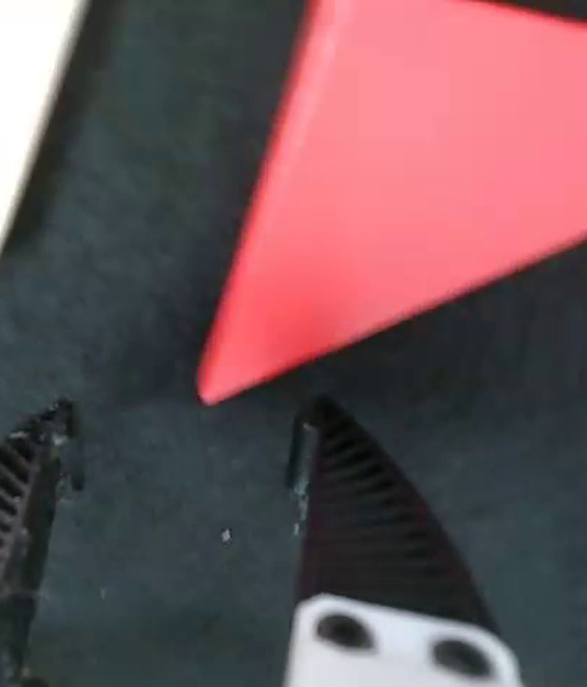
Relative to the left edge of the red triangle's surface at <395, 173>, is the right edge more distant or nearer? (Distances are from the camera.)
more distant
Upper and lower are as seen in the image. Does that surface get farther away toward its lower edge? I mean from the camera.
yes
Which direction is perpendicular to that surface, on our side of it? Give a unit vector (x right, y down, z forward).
[0.15, 0.48, -0.86]
